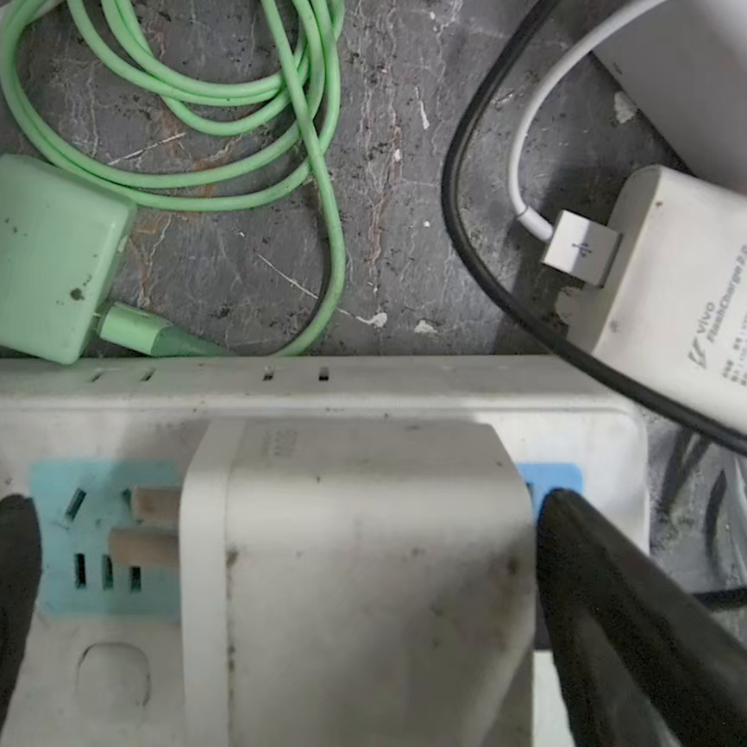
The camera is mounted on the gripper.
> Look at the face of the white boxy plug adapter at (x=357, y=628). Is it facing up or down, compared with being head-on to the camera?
down
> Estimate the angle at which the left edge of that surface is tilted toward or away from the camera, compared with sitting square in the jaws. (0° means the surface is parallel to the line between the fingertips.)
6° away
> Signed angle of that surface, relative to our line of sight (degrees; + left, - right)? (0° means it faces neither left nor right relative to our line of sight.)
0
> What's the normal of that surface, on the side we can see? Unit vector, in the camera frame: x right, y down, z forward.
x=0.04, y=0.27, z=-0.96
